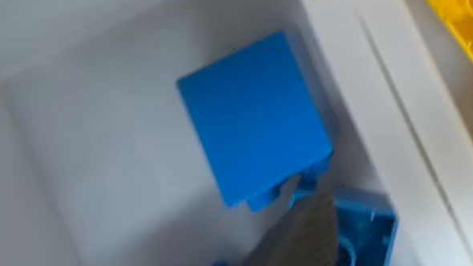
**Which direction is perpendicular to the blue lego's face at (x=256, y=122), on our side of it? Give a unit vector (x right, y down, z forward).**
x=-0.25, y=0.18, z=-0.95

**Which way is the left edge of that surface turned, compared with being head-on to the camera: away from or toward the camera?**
Away.

